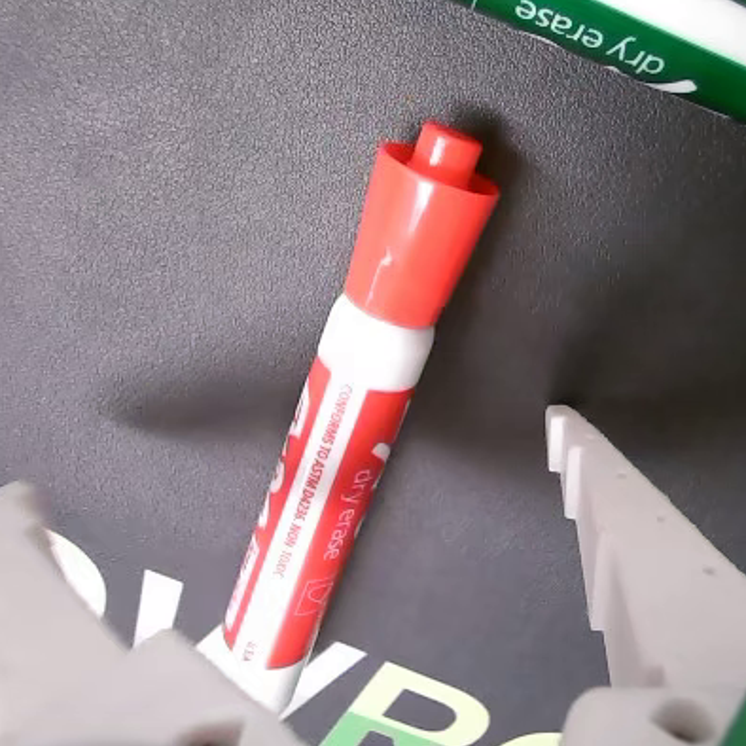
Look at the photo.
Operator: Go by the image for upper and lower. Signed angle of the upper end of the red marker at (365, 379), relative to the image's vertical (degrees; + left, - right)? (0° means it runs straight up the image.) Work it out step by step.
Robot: Ends: upper (457, 132); lower (245, 705)
Result: -20
